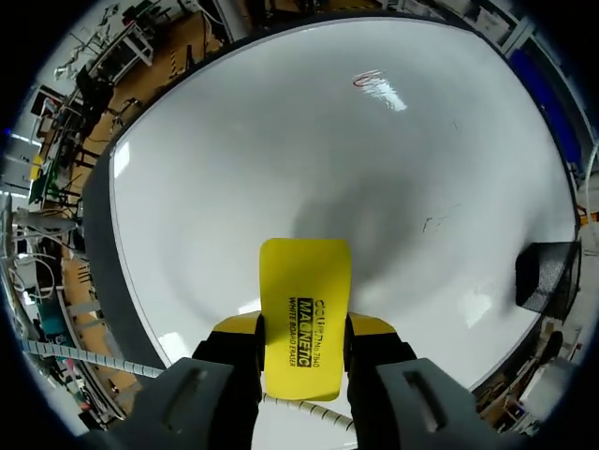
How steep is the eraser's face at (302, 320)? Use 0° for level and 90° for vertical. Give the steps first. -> Normal (right, down, forward): [-0.06, -0.12, -0.99]
Up: [-0.12, -0.07, -0.99]
Result: 4 degrees.
